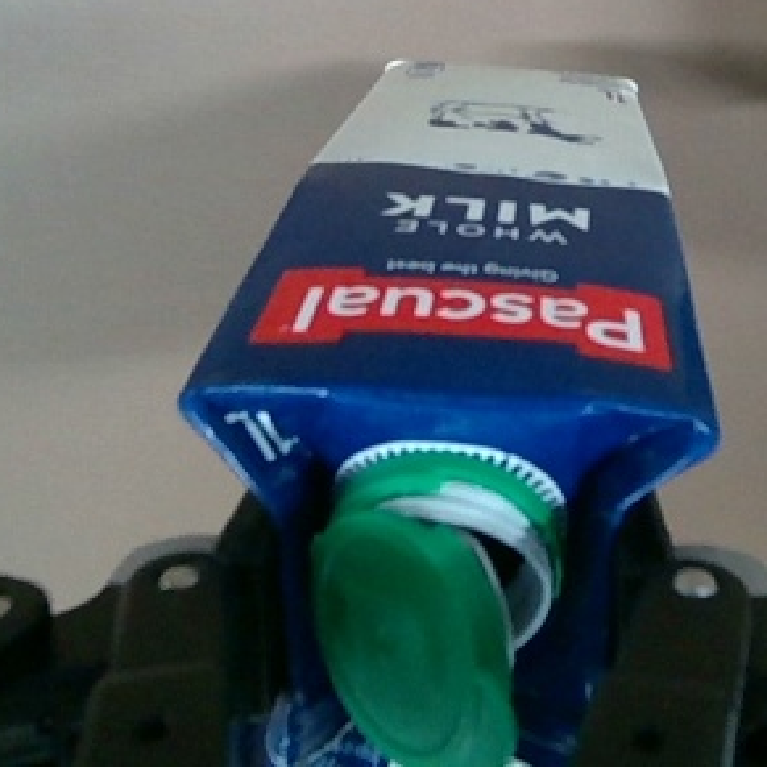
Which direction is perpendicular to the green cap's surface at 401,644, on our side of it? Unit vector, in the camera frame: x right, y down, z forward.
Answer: [-0.51, 0.33, -0.80]
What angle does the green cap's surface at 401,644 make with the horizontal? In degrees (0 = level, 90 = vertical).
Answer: 23°
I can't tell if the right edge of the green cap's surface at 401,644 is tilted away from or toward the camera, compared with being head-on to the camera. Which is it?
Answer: toward
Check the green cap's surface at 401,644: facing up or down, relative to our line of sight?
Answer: down
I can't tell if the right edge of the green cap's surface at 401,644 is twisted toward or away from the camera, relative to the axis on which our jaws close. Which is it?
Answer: toward
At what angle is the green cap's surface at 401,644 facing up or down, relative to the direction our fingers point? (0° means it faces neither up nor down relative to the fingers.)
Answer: 3° down
